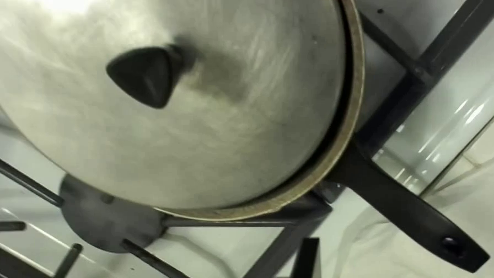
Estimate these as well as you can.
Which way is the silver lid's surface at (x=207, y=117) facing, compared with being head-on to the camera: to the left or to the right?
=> To the left
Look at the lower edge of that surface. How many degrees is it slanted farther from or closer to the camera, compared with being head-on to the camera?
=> Farther from the camera by 20°
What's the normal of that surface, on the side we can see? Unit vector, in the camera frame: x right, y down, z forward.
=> (-0.11, 0.38, -0.92)
